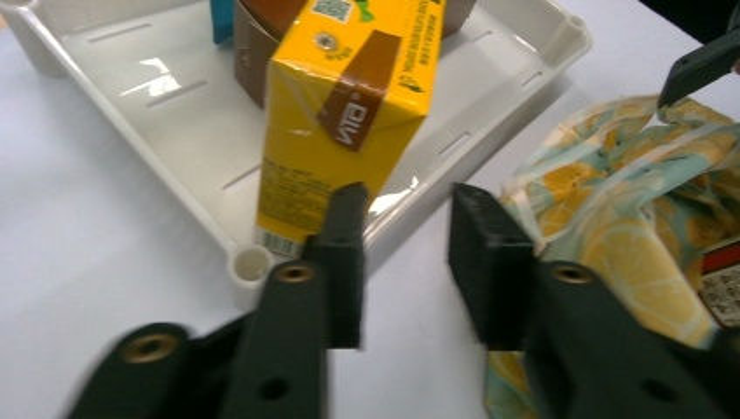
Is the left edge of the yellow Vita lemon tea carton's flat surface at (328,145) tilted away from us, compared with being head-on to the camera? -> yep
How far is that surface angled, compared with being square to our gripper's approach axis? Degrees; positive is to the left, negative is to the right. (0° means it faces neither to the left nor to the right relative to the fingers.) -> 8
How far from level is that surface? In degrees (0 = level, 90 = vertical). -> 85°
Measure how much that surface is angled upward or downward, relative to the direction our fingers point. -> downward by 35°
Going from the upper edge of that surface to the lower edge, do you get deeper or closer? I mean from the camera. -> deeper
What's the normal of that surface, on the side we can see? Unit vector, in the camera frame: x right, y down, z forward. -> x=-0.11, y=0.80, z=-0.59
